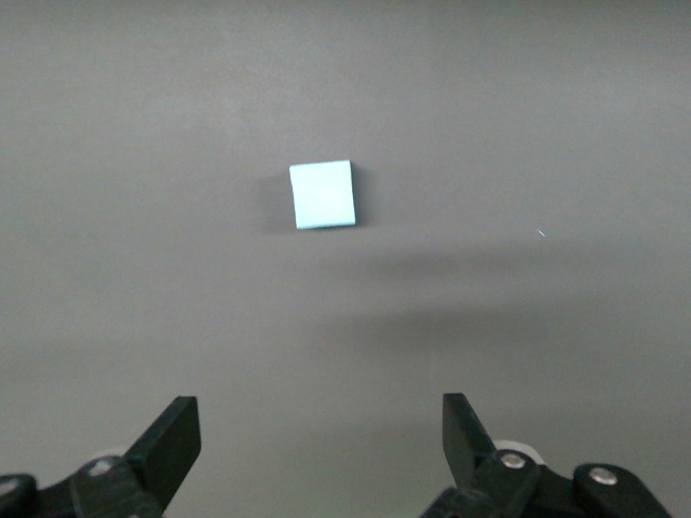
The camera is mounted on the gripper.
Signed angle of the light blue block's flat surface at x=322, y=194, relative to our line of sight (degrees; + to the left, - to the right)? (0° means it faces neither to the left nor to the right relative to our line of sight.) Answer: 4
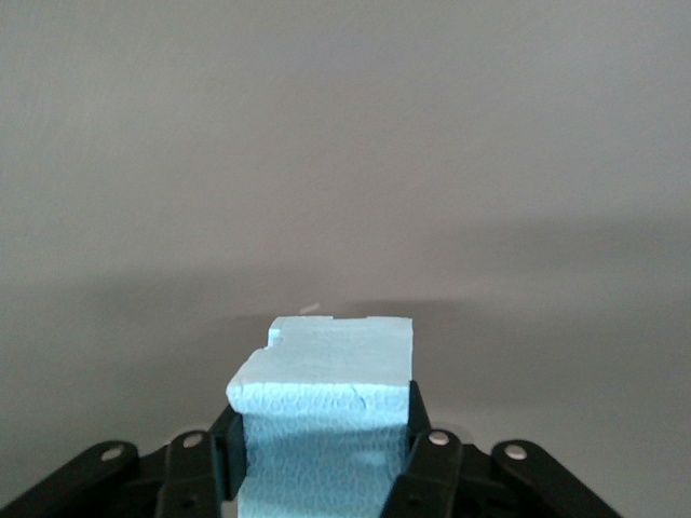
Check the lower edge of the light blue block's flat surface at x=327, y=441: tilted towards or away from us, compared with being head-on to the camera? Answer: Away from us.
